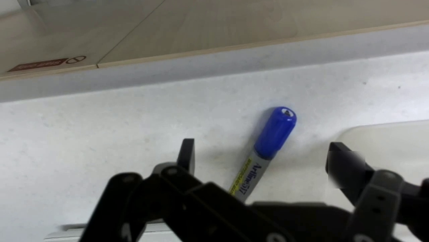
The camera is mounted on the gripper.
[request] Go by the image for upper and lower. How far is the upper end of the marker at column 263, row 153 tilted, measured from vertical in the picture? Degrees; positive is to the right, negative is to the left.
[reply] 32
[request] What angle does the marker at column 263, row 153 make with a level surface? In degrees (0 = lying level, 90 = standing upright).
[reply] 2°.
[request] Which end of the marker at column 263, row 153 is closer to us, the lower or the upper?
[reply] The upper end.
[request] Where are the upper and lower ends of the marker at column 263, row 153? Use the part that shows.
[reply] column 290, row 109 and column 236, row 197
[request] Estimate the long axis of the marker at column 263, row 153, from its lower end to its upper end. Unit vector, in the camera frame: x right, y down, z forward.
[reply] [0.34, -0.79, -0.52]
